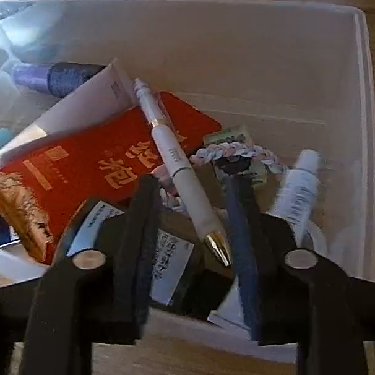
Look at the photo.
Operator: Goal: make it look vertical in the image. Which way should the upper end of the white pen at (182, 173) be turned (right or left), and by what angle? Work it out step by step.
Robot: Ends: upper (137, 79); lower (228, 267)
Result: Turn it right by 26 deg
